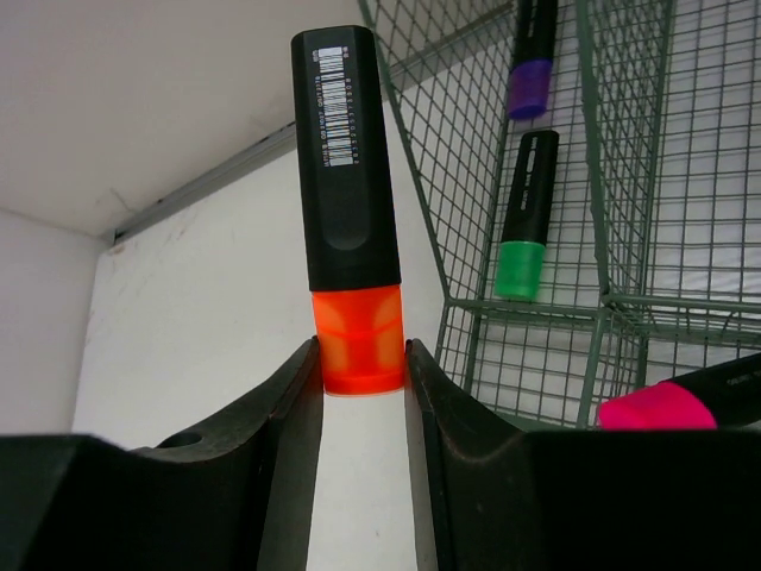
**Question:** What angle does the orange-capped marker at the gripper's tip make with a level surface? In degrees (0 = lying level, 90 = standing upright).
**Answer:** 18 degrees

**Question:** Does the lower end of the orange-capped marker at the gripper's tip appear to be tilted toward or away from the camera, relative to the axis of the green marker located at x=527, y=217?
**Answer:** away from the camera

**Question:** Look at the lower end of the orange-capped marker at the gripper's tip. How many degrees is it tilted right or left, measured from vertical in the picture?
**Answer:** right by 6 degrees

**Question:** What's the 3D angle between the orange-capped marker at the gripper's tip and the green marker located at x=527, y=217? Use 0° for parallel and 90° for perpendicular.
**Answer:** 20 degrees

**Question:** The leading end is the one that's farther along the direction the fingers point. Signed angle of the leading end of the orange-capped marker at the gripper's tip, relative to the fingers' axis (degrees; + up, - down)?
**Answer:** 40

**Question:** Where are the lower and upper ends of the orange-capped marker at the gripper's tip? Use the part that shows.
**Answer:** x=366, y=394 and x=328, y=27

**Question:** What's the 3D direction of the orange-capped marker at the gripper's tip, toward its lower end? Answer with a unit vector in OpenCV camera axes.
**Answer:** (0.10, 0.99, -0.01)

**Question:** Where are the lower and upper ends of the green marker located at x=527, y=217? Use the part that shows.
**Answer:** x=515, y=300 and x=539, y=129

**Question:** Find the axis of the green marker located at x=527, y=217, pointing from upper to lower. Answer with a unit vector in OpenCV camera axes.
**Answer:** (-0.19, 0.96, -0.18)

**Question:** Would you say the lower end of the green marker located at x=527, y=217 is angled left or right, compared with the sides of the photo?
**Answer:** left

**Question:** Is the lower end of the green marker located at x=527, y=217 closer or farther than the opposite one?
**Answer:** closer

